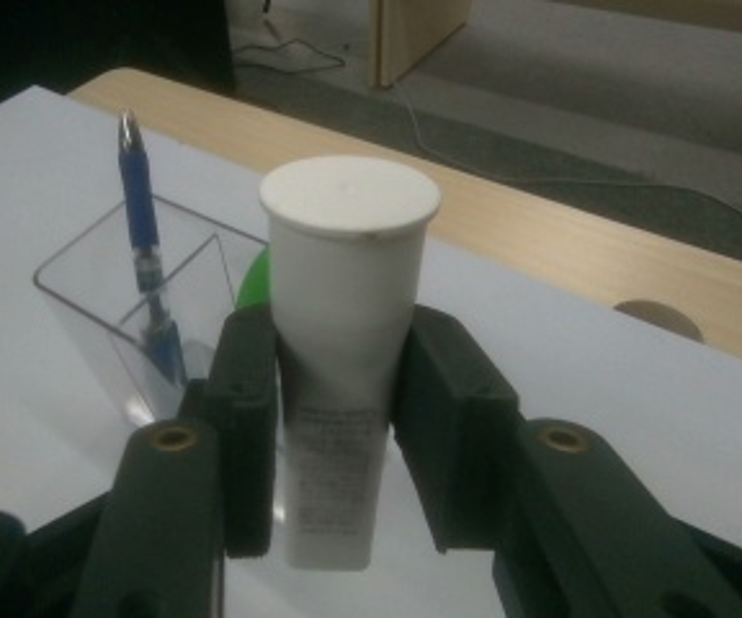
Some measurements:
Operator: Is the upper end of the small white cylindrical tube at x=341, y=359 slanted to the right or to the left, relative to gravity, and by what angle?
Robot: right by 5 degrees
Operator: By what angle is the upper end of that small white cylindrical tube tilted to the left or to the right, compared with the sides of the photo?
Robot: right by 5 degrees
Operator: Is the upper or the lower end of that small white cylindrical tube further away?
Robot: lower
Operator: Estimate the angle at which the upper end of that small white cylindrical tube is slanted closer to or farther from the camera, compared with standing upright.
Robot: farther by 12 degrees
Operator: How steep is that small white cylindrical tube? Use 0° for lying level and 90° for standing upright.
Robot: 78 degrees
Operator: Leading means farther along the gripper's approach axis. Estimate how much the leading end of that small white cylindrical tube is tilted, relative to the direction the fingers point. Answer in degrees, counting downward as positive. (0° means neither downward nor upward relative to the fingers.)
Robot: 70
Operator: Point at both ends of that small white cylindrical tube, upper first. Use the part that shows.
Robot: x=356, y=159 and x=323, y=570
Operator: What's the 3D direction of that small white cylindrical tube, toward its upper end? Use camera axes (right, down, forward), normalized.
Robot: (0.09, -0.79, -0.61)
